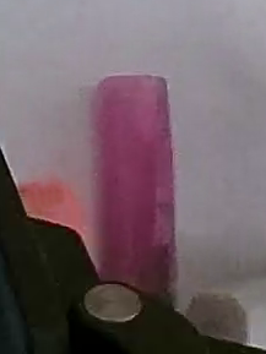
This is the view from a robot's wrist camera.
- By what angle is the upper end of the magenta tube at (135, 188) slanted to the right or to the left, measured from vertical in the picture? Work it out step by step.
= Ends: upper (129, 73); lower (137, 302)
Result: 2 degrees left
